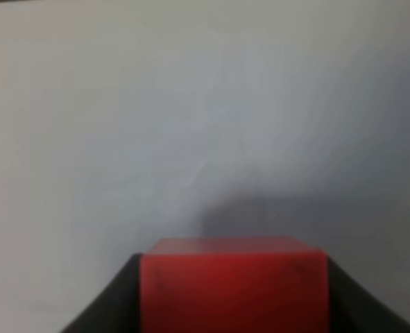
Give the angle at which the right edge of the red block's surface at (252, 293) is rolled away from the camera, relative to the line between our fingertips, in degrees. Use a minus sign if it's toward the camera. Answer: -1
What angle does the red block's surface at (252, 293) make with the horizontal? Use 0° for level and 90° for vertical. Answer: 12 degrees
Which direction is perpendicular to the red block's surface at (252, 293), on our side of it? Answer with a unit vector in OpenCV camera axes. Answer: (0.02, -0.02, -1.00)
